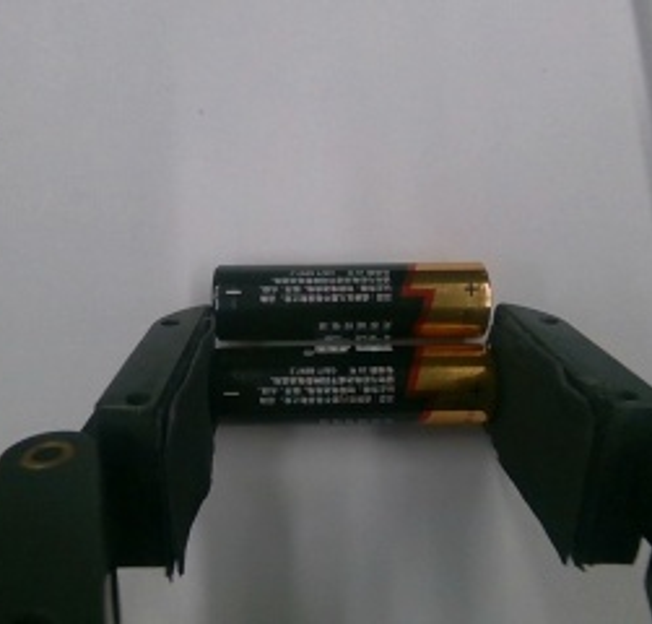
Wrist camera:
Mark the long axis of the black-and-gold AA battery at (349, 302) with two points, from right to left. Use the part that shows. (489, 300) and (214, 303)
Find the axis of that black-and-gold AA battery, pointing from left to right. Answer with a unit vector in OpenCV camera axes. x=1.00, y=-0.01, z=0.03
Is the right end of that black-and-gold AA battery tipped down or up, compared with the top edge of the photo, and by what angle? 1 deg up
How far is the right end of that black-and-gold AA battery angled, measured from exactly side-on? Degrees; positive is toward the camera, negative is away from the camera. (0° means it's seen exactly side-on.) -4
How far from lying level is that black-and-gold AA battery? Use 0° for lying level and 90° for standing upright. 0 deg
